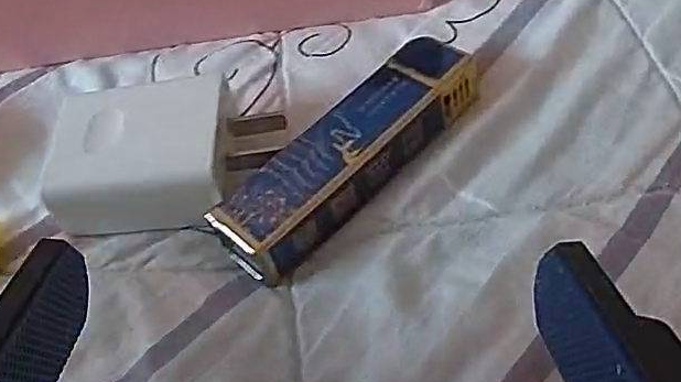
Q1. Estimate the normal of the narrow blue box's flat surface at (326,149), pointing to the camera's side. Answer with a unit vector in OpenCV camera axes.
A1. [-0.17, -0.58, -0.80]

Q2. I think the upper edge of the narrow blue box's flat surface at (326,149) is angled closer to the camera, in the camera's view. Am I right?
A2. No.

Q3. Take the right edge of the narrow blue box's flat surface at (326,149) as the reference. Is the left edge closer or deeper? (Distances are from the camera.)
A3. Deeper.

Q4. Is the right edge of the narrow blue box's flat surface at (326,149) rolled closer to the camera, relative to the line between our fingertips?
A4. Yes.

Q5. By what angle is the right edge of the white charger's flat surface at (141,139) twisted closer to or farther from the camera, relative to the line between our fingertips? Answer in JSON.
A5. {"direction": "closer", "degrees": 10}

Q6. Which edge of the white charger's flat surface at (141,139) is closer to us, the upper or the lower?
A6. Lower.

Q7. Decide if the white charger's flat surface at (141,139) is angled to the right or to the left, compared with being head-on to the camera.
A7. Left.

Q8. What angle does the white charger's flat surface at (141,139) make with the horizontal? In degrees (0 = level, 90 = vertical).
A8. 2 deg.

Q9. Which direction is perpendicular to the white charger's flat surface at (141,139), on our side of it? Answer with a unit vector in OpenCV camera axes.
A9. [-0.14, -0.58, -0.80]

